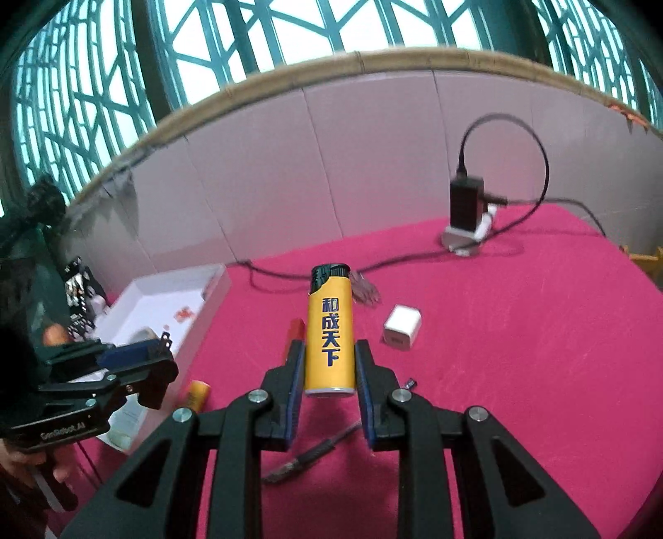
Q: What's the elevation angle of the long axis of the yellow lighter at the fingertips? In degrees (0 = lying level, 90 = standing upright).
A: 10°.
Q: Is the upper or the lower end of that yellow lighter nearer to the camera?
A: Lower.
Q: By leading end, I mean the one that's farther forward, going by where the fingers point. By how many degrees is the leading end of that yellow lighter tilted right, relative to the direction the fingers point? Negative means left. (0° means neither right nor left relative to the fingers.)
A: 1
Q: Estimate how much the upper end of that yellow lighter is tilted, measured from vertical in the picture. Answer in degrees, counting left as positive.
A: -1
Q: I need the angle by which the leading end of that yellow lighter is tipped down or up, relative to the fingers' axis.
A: Up by 33°.
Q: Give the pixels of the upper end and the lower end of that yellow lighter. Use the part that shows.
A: (331,262) and (329,397)
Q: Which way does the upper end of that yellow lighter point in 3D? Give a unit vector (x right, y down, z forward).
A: [0.01, -0.71, 0.70]
